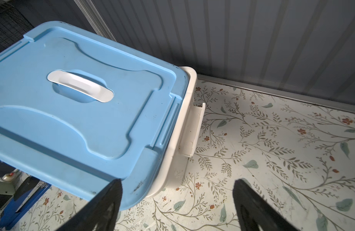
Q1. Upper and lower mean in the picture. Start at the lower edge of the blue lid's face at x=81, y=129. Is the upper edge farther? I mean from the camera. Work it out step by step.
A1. Normal (right, down, forward): (0.16, -0.42, -0.89)
Result: Yes.

